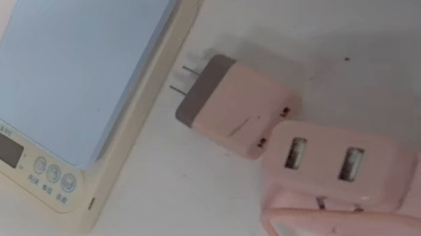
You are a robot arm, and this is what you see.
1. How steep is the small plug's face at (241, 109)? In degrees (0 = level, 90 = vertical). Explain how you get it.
Normal (right, down, forward): [-0.25, -0.16, -0.95]
Up: [-0.33, -0.20, -0.92]
Result: 5°.
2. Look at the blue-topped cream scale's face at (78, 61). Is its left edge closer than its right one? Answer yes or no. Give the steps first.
Normal (right, down, forward): [-0.32, -0.18, -0.93]
Result: No.
